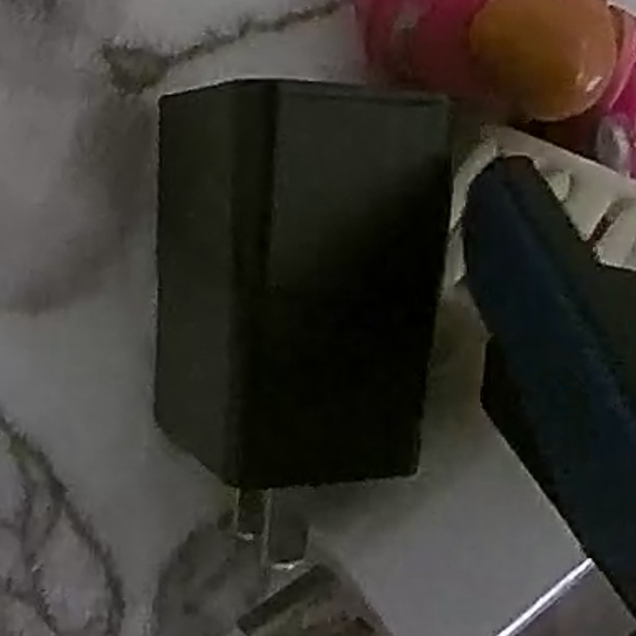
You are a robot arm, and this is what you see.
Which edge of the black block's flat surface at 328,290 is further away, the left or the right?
right
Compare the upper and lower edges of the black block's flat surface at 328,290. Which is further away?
lower
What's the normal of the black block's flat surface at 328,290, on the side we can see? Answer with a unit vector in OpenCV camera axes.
(0.38, 0.18, -0.91)
